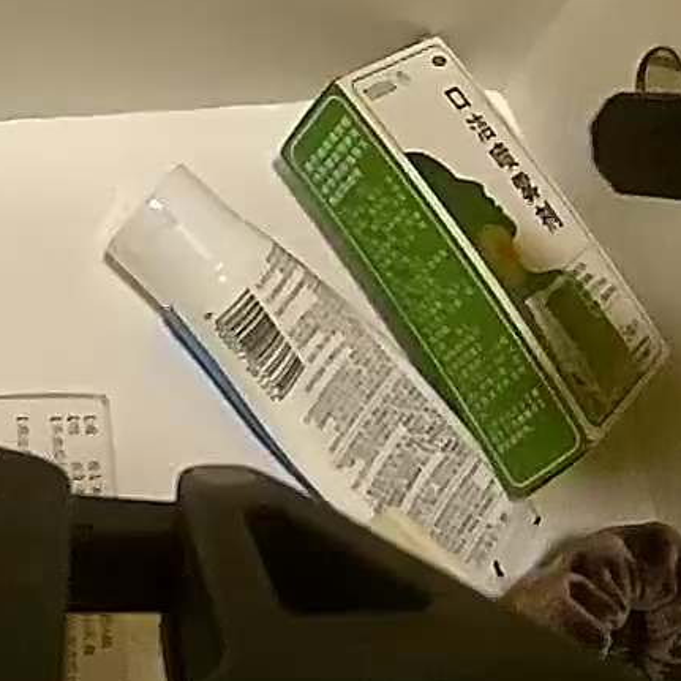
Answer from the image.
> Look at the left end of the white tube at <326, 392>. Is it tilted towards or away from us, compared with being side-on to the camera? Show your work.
Ends: left <135, 208>; right <507, 580>
Axis, right to left (right, down, forward): x=-0.70, y=-0.66, z=-0.26
Result: towards
